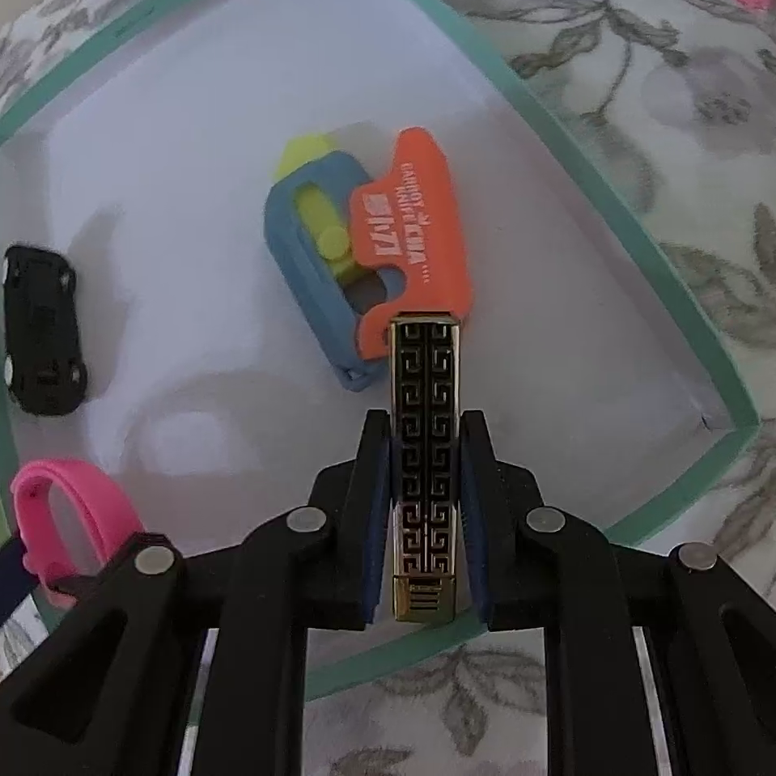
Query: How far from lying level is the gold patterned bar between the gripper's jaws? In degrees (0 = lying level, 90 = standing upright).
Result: 12°
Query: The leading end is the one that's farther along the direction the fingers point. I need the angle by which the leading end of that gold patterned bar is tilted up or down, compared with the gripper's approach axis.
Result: up by 69°
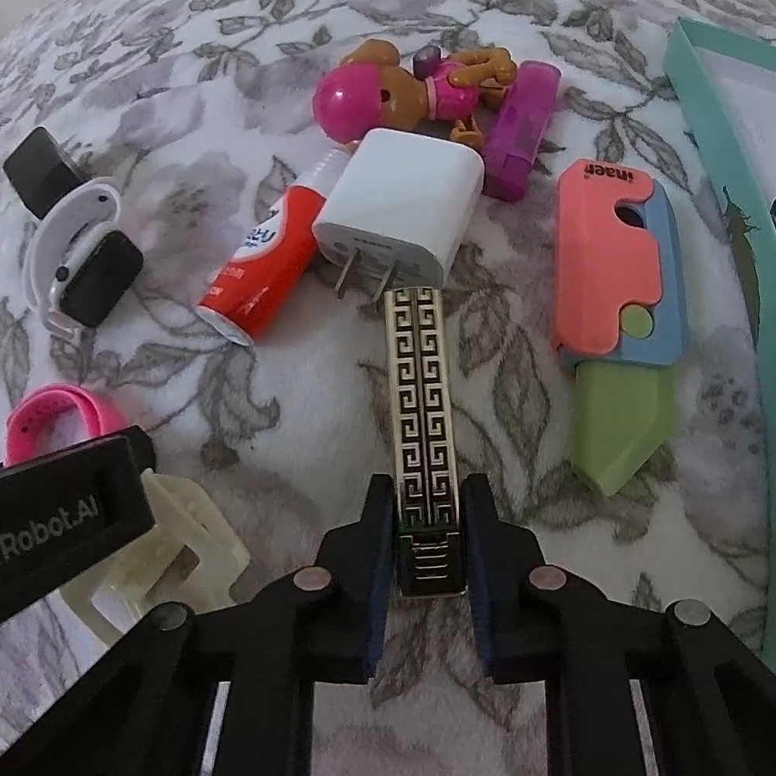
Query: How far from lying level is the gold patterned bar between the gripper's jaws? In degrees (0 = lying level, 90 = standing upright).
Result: 3°
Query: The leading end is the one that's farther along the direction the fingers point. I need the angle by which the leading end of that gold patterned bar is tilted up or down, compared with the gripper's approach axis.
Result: up by 58°
